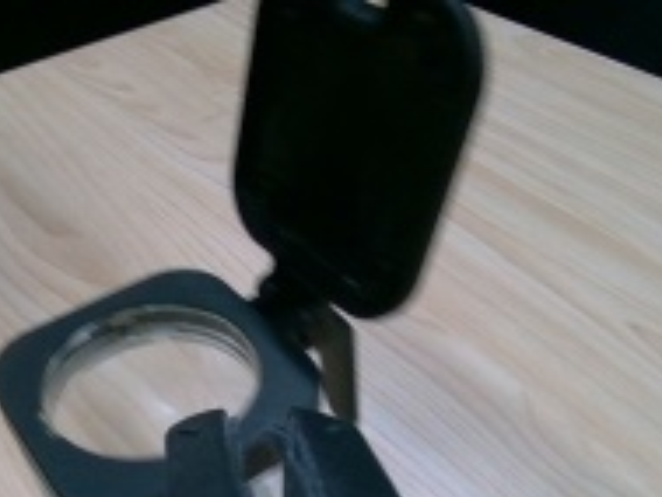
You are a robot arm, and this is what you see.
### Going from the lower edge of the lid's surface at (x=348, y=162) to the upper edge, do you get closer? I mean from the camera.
yes

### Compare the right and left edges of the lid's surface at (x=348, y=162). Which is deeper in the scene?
left

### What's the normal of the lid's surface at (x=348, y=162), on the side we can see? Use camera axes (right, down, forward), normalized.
x=-0.68, y=0.24, z=-0.69

